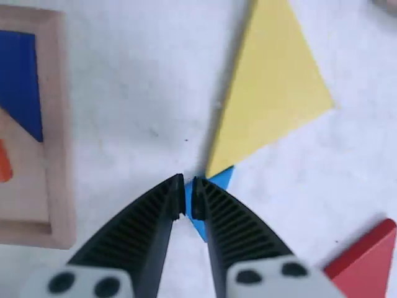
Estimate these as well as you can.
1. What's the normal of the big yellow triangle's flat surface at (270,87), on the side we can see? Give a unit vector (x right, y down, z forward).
(-0.05, 0.33, -0.94)
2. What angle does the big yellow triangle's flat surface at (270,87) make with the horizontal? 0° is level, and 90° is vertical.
1 degree
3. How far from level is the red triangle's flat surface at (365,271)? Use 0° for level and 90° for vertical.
1 degree
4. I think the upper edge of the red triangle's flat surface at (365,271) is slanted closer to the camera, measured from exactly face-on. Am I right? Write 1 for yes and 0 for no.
1
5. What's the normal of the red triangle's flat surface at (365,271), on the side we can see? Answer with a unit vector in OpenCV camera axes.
(-0.05, 0.35, -0.94)
